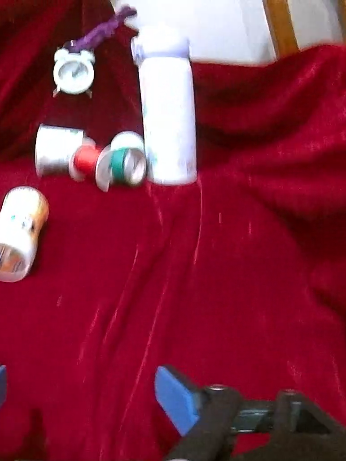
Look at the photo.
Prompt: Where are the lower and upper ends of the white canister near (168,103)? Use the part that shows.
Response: (174,184) and (158,25)

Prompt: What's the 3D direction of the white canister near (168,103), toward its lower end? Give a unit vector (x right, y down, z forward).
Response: x=0.01, y=0.91, z=0.40

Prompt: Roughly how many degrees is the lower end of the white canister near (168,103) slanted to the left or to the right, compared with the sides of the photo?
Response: right by 6 deg

